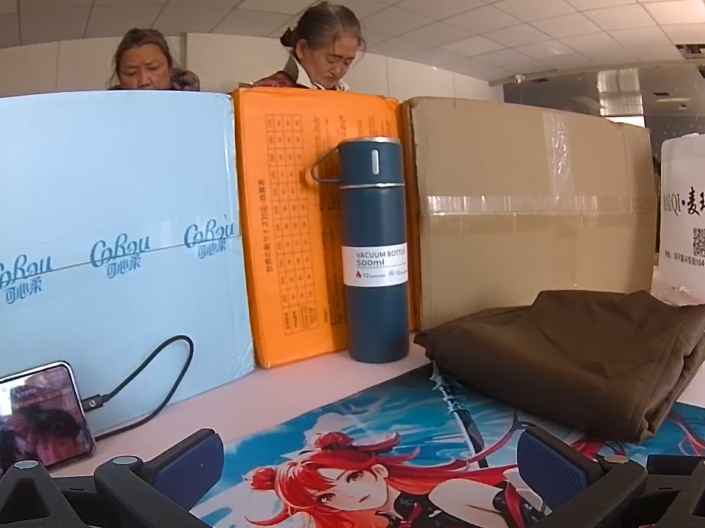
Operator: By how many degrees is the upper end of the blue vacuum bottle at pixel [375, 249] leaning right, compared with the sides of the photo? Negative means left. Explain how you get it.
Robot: Ends: upper [369, 137]; lower [381, 362]
Result: -3
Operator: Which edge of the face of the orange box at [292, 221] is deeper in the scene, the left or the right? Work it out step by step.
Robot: Normal (right, down, forward): x=0.54, y=0.05, z=-0.84
Result: right
